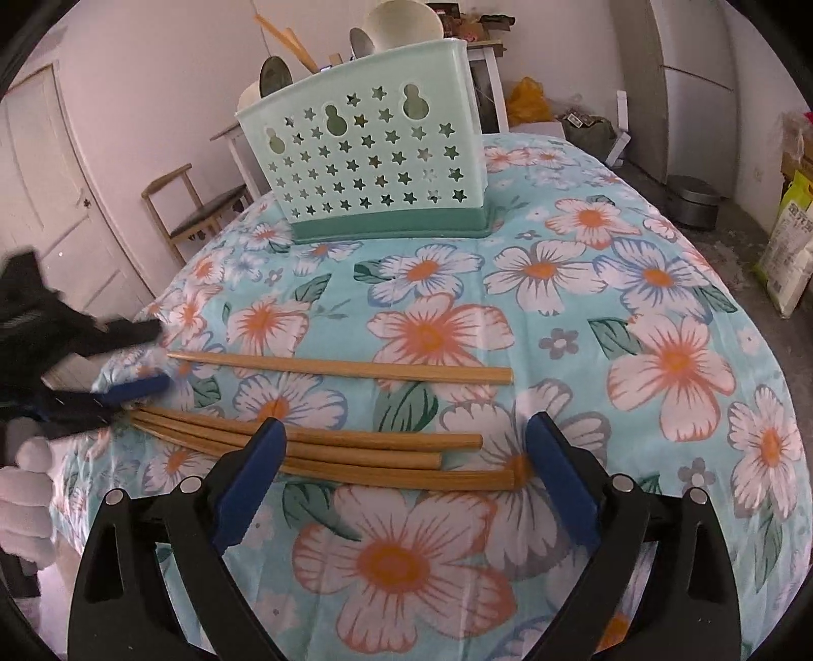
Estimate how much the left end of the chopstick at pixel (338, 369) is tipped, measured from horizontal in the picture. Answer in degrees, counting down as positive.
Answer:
-4
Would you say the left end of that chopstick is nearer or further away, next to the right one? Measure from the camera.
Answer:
Further away.
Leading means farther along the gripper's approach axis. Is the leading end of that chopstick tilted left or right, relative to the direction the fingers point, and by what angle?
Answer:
Left by 72 deg.
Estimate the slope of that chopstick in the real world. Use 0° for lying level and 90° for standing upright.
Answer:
0 deg.
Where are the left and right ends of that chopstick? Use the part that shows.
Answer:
(166, 353) and (513, 376)
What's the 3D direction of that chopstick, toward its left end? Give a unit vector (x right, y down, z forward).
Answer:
(-0.95, 0.00, 0.31)
